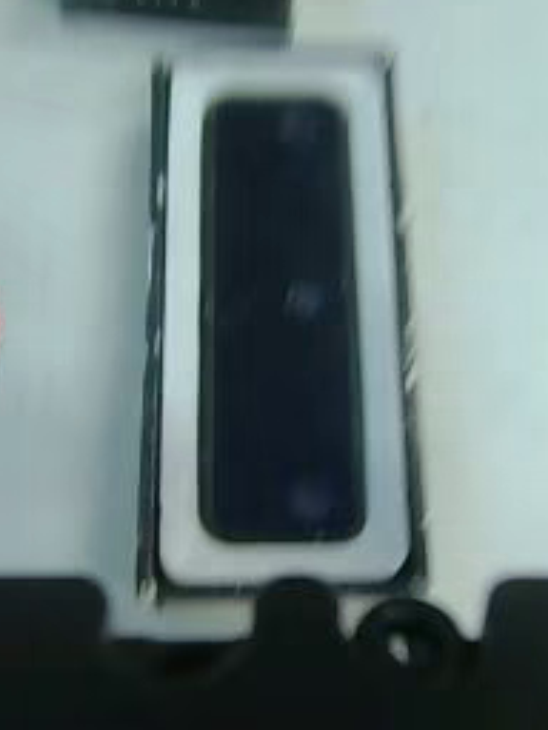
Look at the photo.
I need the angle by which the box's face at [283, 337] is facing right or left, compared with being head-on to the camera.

2 deg right

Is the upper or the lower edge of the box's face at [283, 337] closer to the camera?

lower

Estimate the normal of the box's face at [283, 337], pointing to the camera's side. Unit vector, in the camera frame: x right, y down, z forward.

[0.03, -0.30, -0.95]

